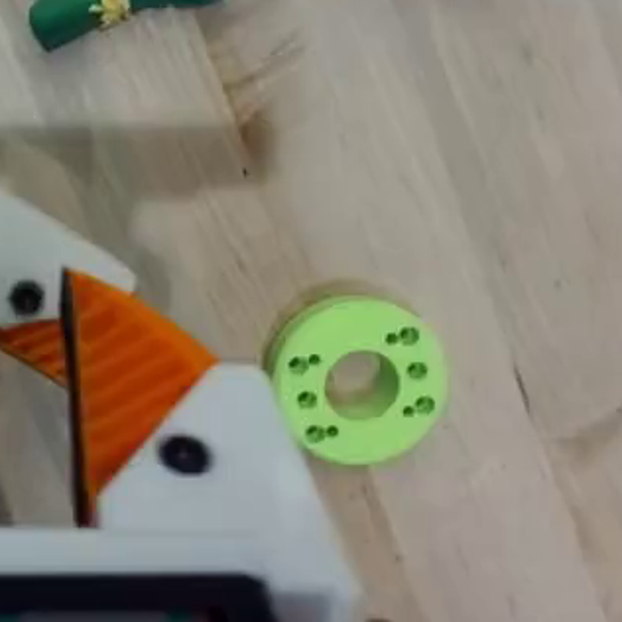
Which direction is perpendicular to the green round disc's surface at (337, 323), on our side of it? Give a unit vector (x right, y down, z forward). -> (0.34, 0.20, -0.92)
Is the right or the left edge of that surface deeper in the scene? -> the right edge
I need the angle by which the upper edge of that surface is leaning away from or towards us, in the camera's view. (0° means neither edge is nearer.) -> 13 degrees towards us
